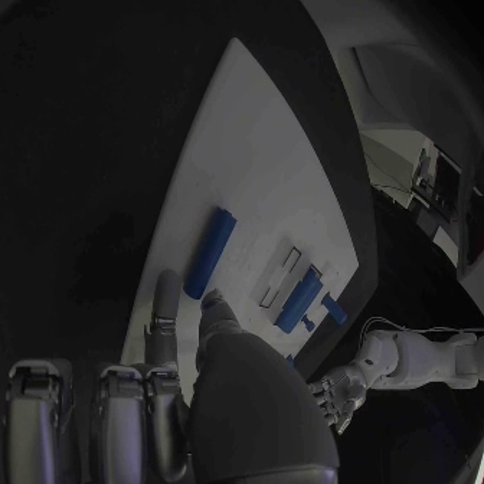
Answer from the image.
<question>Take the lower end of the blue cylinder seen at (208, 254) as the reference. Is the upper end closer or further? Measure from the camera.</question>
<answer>Closer.</answer>
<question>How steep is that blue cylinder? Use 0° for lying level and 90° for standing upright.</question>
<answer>0°.</answer>
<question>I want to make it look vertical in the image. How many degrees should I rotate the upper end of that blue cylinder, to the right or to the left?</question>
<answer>Turn it left by 24°.</answer>
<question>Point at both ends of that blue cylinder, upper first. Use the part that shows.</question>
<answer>(228, 211) and (190, 296)</answer>
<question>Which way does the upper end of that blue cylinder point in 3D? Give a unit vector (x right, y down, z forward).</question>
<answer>(0.52, -0.85, -0.10)</answer>
